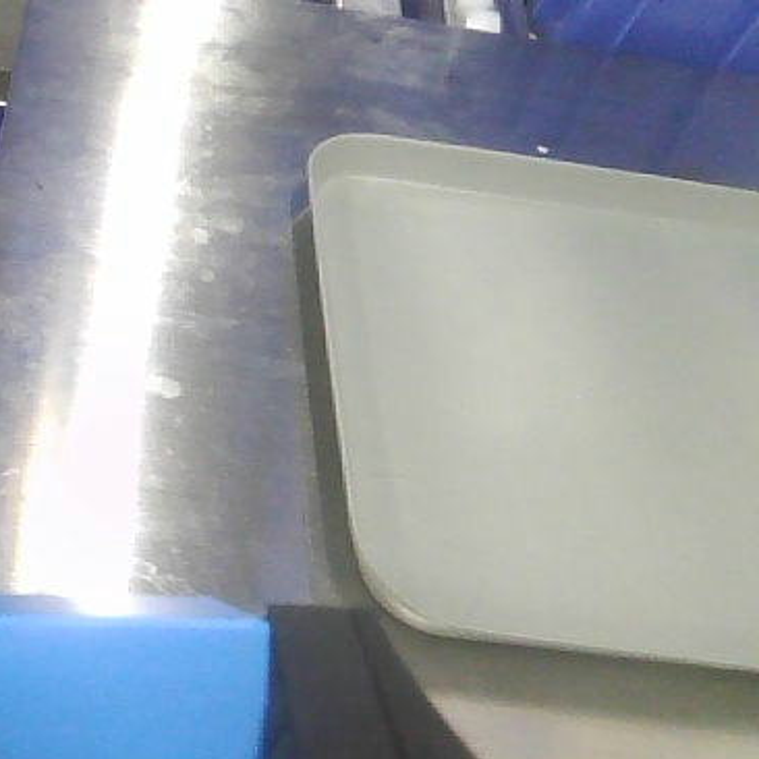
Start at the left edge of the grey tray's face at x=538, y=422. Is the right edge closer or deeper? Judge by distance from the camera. deeper
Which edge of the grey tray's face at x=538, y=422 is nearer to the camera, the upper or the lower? the lower edge
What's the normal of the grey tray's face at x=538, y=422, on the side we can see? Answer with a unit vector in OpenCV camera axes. (0.34, -0.64, -0.68)
